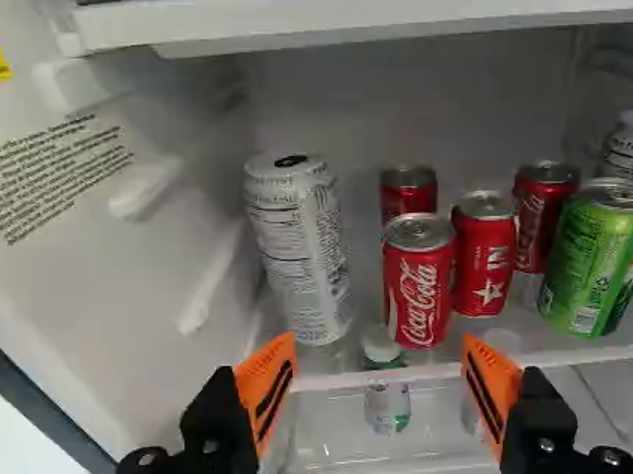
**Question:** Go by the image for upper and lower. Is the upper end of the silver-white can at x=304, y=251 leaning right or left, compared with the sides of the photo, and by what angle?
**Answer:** left by 14 degrees

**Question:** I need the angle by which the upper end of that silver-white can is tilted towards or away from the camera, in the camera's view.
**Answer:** towards by 30 degrees

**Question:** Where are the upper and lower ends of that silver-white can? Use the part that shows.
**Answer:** x=279, y=151 and x=327, y=343

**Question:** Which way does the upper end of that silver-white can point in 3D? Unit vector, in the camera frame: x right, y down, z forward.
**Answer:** x=-0.19, y=-0.88, z=-0.44

